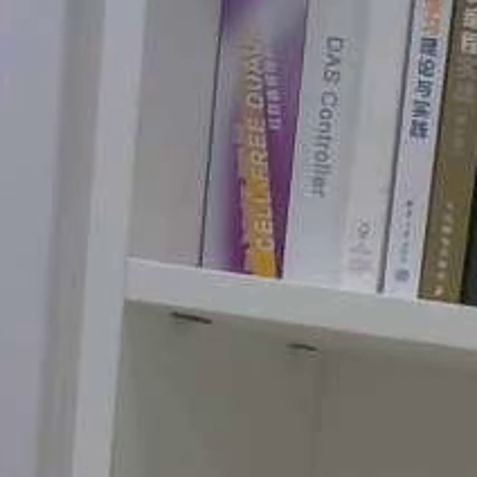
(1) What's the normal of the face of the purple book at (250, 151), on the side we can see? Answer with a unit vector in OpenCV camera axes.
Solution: x=-0.42, y=-0.18, z=-0.89
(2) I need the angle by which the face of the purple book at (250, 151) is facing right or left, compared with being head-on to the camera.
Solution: Left by 25°.
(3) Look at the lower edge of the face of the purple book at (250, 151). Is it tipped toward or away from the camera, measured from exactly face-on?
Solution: Toward.
